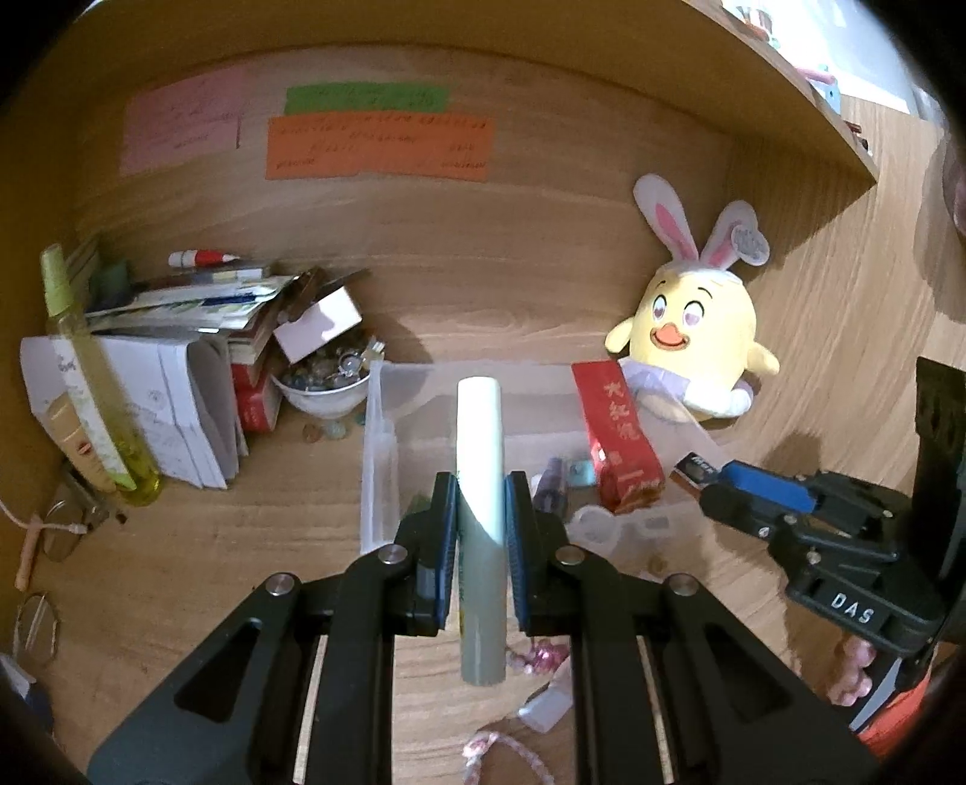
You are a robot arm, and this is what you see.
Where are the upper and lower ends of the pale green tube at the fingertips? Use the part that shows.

column 483, row 377 and column 482, row 685

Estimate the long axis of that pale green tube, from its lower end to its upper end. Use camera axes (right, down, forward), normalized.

[0.00, -0.94, 0.35]

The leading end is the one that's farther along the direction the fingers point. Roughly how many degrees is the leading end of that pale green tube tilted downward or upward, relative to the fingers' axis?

54° upward.

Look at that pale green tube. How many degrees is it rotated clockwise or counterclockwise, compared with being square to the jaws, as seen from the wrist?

0°.

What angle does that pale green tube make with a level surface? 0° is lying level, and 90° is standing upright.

33°.

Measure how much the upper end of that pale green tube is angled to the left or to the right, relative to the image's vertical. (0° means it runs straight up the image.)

0°.

